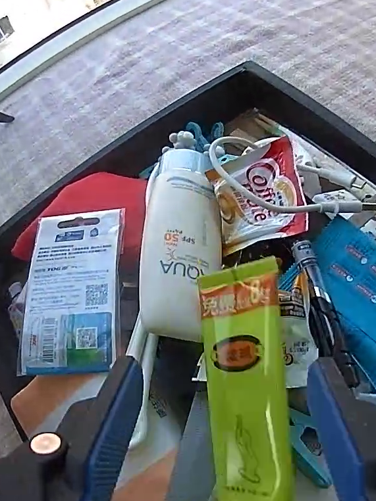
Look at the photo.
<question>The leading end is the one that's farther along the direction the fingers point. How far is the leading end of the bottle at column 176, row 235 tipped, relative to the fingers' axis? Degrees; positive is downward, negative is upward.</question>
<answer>-35</answer>
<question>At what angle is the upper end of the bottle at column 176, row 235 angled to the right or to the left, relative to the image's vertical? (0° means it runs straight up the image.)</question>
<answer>to the right by 4 degrees</answer>
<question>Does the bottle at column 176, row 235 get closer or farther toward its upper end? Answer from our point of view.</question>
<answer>farther</answer>
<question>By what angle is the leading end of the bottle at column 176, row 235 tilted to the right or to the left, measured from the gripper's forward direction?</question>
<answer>to the left by 2 degrees</answer>
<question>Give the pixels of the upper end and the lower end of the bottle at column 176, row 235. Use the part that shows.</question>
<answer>column 185, row 131 and column 170, row 339</answer>
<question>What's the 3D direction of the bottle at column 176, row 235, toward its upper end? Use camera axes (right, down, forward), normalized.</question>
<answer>[0.03, -0.74, 0.67]</answer>
